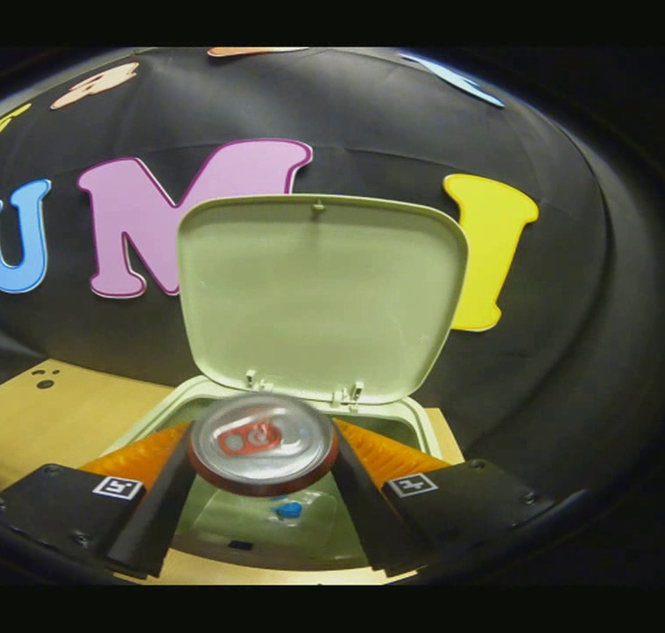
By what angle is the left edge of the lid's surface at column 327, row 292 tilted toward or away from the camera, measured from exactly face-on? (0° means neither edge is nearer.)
0°.
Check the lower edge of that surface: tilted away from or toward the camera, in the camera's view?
Away.
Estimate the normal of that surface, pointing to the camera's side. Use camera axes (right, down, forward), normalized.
(0.02, 0.39, -0.92)
